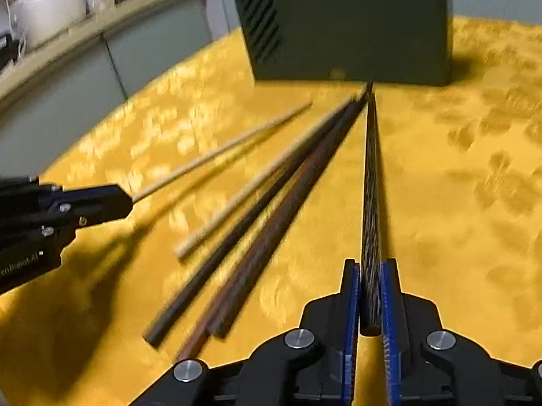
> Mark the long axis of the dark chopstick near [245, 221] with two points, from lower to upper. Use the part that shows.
[150, 345] and [350, 101]
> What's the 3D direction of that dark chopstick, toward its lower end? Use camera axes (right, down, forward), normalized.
[-0.55, 0.66, -0.51]
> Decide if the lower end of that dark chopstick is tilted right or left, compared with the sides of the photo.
left
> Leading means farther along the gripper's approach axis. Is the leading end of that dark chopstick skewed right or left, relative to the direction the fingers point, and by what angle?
25 degrees right
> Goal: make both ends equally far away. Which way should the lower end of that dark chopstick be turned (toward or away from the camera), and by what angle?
turn it 32 degrees away from the camera
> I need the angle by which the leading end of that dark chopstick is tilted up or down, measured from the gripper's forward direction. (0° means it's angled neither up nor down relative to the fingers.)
28 degrees up
